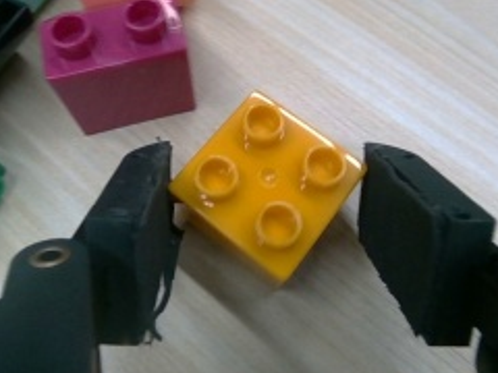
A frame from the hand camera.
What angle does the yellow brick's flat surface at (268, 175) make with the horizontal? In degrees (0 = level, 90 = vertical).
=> 4°
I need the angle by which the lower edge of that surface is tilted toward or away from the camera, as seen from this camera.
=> 16° toward
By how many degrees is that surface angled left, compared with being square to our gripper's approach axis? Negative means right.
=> 3
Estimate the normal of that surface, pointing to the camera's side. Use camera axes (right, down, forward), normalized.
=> x=0.01, y=-0.25, z=-0.97
